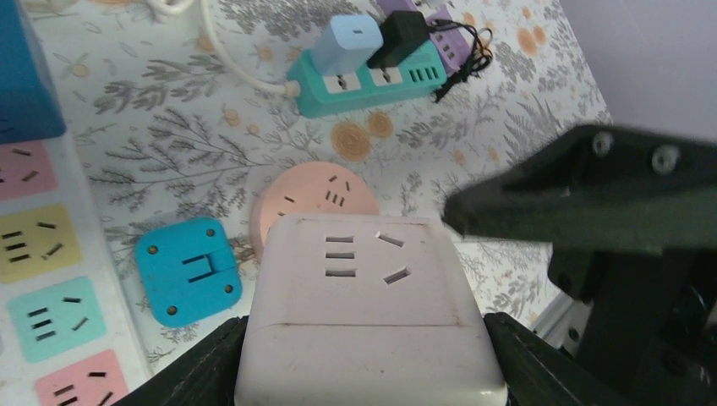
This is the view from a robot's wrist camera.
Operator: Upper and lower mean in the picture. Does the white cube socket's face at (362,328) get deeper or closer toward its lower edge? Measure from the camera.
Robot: Closer
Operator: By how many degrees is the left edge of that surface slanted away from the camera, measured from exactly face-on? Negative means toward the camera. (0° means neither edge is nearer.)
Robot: -6
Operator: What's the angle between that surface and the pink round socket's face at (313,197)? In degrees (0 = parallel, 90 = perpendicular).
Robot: 45°
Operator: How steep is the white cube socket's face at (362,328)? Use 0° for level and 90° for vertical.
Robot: 45°
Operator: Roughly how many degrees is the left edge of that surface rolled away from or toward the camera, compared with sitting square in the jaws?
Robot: Toward by 6°
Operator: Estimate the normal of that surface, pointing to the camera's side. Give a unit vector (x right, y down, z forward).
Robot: [0.09, -0.80, -0.59]
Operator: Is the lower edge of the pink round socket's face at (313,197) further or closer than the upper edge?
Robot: Closer
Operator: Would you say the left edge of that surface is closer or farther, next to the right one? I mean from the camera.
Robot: Closer
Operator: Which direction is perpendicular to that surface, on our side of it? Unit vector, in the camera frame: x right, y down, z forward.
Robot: [0.49, -0.21, -0.85]
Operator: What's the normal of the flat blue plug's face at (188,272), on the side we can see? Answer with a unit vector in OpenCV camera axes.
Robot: [0.51, -0.19, -0.84]
